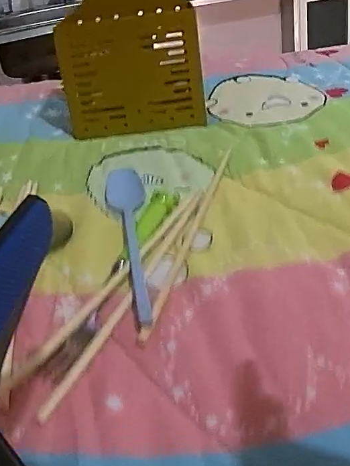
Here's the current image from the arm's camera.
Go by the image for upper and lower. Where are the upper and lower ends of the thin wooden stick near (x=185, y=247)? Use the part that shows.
(x=230, y=147) and (x=139, y=344)
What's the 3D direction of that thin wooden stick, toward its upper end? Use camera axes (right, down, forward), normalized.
x=0.32, y=-0.64, z=0.69
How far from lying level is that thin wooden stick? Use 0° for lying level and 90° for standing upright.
1°.
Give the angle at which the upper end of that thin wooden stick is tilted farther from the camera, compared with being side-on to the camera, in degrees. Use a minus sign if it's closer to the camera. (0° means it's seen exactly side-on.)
47
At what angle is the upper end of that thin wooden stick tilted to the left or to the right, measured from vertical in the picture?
25° right.
